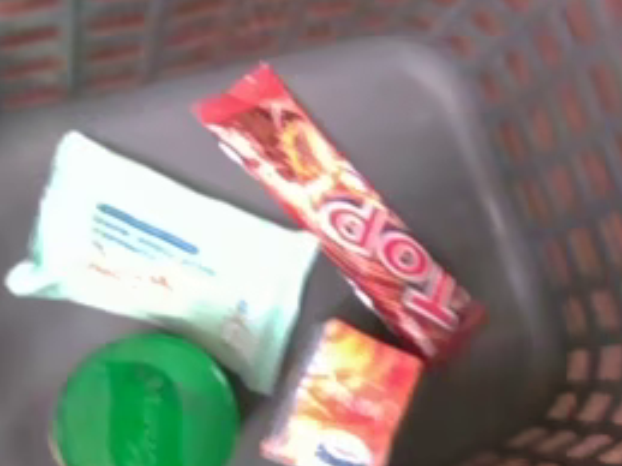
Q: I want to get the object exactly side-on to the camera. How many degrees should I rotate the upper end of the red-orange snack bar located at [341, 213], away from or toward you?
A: 0°.
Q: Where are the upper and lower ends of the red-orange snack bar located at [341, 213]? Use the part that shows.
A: [222, 82] and [457, 342]
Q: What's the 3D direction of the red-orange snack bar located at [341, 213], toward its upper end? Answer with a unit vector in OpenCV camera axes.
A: x=-0.67, y=-0.74, z=0.01
